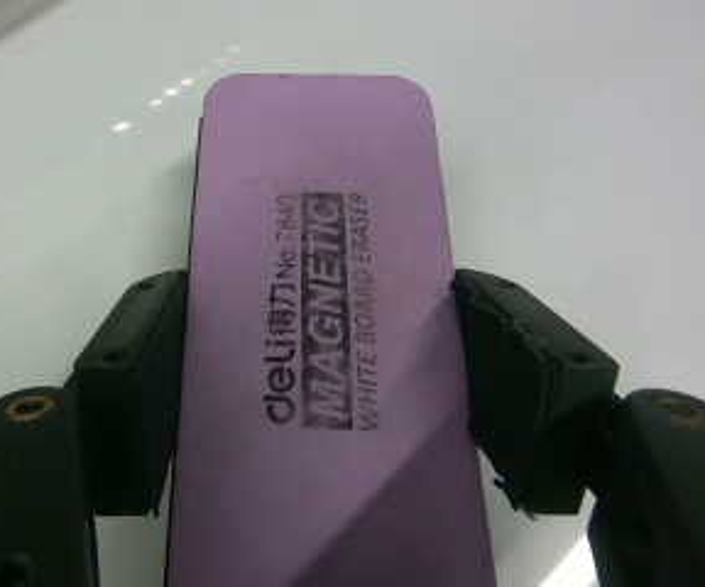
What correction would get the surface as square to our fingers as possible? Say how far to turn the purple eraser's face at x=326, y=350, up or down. turn it down by 40°
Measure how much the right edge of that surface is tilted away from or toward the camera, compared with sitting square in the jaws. away by 1°
